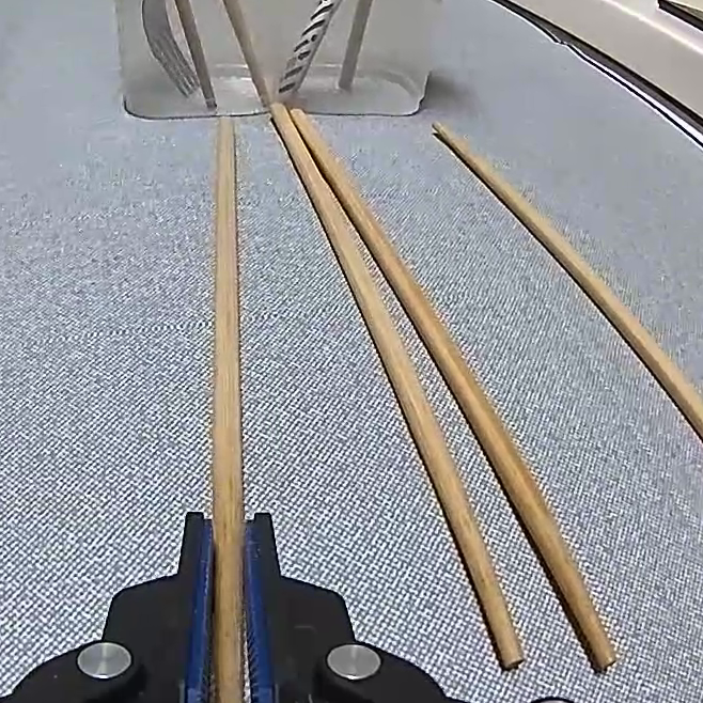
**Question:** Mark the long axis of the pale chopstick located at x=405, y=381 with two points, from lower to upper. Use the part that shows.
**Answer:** x=513, y=666 and x=274, y=104

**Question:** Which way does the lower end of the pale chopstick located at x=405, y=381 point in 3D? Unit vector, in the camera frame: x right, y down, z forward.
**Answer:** [0.26, 0.69, -0.68]

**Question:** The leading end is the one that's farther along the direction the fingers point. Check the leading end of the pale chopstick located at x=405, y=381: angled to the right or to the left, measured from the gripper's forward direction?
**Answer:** left

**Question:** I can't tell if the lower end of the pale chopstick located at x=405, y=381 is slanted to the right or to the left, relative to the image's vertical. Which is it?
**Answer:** right

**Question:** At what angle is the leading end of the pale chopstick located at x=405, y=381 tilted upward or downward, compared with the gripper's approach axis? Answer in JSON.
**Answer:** {"direction": "up", "degrees": 30}

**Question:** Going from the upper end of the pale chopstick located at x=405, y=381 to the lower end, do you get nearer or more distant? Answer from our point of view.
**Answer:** nearer

